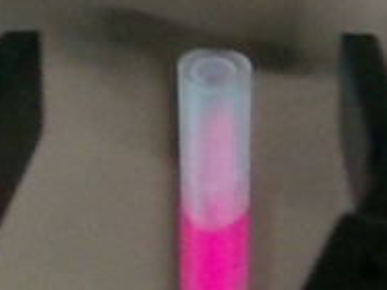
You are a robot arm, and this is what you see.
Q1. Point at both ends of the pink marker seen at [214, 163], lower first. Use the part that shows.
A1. [211, 289] and [216, 50]

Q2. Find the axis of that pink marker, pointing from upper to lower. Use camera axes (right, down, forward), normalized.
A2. (0.00, 0.74, 0.67)

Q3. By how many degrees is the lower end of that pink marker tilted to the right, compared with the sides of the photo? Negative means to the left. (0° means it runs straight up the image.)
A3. -1

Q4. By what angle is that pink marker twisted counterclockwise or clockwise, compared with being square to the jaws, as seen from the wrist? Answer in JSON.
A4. {"direction": "CW", "degrees": 3}

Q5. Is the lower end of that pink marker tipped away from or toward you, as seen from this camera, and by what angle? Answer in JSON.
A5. {"direction": "away", "degrees": 44}

